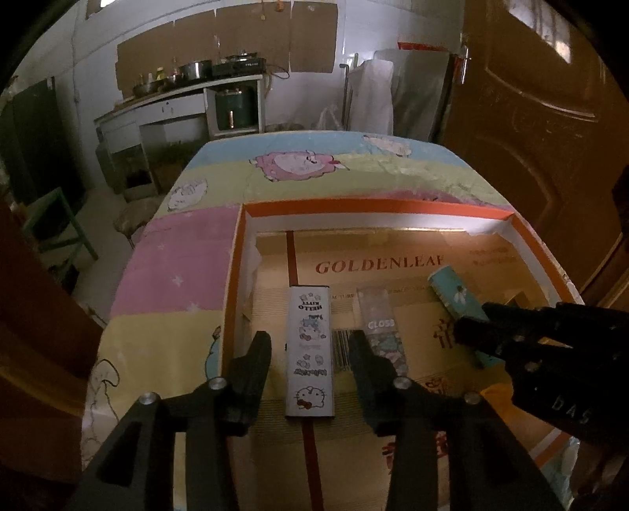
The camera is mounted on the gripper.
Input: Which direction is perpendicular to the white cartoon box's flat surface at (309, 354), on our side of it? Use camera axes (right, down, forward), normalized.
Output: x=0.04, y=-0.64, z=-0.77
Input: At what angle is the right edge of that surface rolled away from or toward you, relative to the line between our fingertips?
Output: Away by 1 deg
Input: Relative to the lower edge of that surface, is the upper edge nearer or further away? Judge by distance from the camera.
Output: Further away
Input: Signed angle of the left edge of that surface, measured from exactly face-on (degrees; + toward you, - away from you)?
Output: 1
